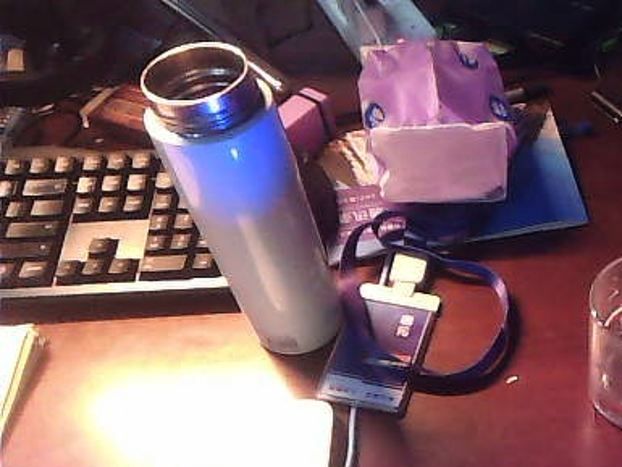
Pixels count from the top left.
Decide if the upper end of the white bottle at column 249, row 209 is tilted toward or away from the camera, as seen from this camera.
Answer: Toward the camera.
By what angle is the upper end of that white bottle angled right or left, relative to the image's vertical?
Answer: 21 degrees left.
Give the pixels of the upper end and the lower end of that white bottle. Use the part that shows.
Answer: column 187, row 45 and column 304, row 352
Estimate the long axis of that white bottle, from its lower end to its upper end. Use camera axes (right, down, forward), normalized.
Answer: [-0.20, -0.74, -0.65]
